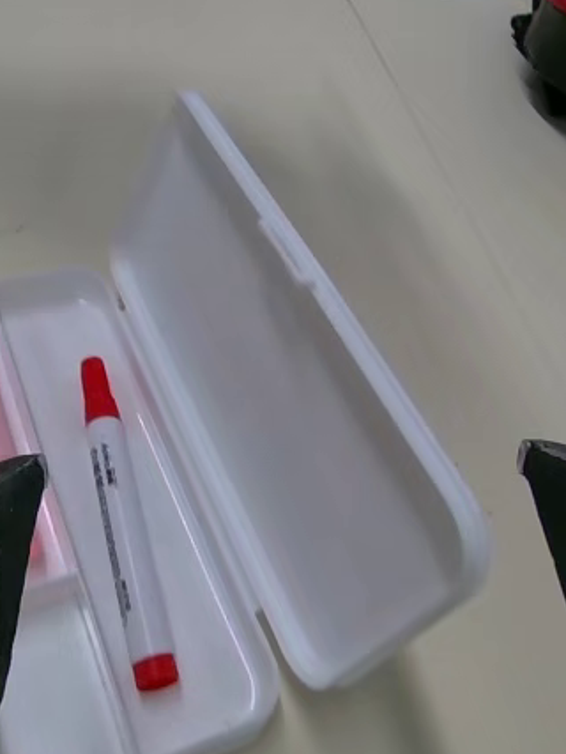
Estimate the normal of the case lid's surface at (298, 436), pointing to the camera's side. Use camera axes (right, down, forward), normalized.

(-0.84, 0.08, -0.54)

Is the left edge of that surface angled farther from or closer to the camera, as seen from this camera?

farther

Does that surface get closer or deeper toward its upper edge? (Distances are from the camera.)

closer

